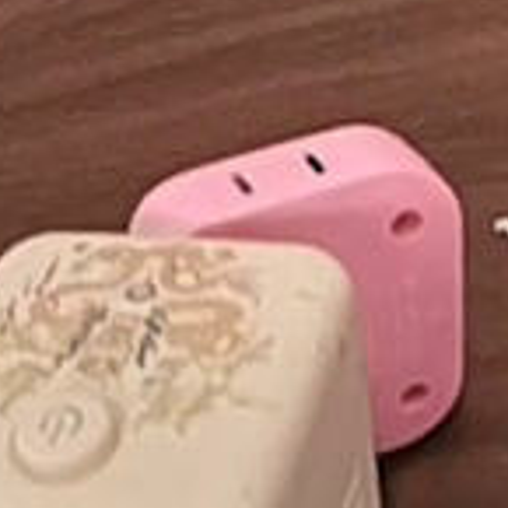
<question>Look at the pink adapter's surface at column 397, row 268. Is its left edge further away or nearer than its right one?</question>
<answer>Nearer</answer>
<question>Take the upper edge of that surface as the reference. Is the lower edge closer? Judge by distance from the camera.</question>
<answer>Nope</answer>
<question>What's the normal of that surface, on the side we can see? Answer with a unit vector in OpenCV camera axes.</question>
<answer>(0.35, 0.49, -0.80)</answer>
